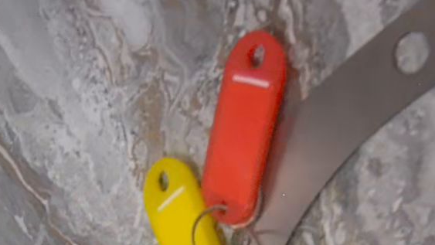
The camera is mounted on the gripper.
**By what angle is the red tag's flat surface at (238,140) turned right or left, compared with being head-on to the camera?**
left by 36°

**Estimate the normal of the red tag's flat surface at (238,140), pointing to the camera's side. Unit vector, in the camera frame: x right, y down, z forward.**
(-0.60, -0.19, -0.78)

